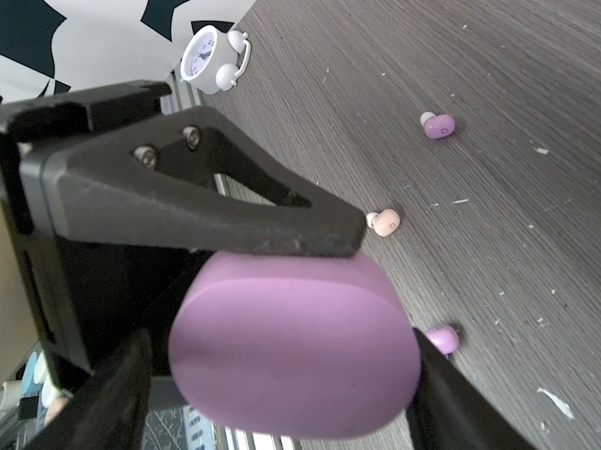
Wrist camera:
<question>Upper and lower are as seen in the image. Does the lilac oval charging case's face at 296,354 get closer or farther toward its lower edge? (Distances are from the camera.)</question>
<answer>Farther.</answer>
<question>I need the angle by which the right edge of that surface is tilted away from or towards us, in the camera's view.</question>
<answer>Towards us by 5 degrees.</answer>
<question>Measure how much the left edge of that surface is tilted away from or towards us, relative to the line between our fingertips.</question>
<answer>Away from us by 7 degrees.</answer>
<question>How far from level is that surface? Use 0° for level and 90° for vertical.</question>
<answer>49 degrees.</answer>
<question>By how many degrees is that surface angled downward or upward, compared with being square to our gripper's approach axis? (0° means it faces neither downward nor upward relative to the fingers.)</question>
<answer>Upward by 13 degrees.</answer>
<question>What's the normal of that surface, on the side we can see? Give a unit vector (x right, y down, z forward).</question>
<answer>[-0.04, 0.42, -0.91]</answer>
